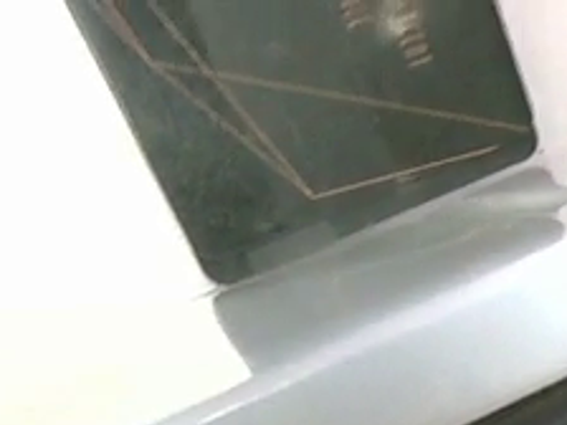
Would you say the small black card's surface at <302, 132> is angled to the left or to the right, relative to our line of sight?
to the right
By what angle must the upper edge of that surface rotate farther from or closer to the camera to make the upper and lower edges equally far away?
turn it 6° closer to the camera
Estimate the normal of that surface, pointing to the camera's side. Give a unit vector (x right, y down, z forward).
(0.17, -0.05, -0.99)
